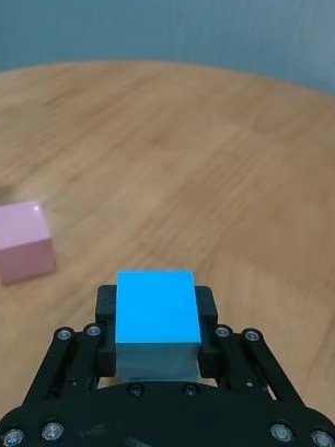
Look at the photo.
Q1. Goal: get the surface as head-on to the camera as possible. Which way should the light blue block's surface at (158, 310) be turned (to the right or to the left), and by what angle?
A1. turn it left by 3 degrees

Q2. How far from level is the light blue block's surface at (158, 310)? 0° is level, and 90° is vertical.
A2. 4 degrees

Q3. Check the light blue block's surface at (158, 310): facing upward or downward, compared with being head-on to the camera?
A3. up

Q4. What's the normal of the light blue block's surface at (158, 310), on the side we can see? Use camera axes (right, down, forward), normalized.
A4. x=0.06, y=-0.70, z=-0.71

